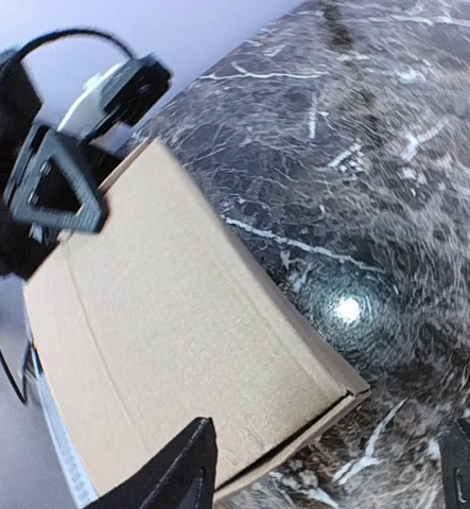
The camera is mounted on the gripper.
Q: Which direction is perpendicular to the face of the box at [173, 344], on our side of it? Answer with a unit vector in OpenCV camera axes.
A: x=-0.45, y=-0.30, z=-0.84
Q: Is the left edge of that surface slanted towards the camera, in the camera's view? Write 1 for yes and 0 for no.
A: 0
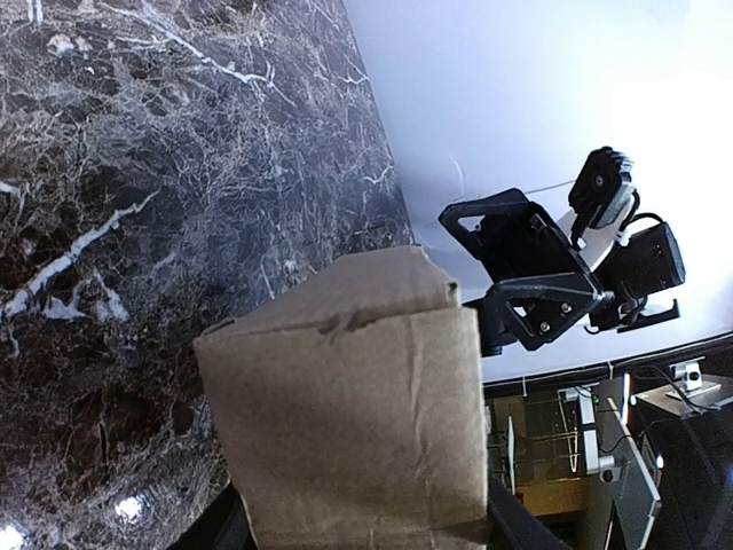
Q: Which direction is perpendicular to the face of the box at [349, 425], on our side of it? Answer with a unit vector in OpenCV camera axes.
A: x=-0.05, y=0.07, z=-1.00
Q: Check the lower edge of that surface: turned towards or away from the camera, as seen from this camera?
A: Away.
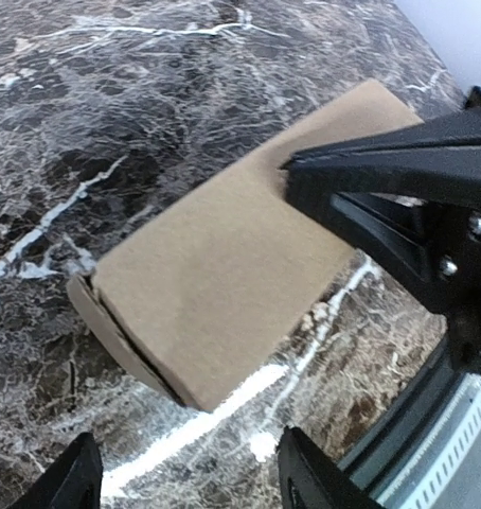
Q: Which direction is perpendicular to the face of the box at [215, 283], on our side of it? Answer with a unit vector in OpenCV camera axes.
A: x=0.36, y=-0.36, z=-0.86
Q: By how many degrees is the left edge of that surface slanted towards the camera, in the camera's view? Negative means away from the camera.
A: 18
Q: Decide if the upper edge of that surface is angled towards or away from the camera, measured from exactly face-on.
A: Away.
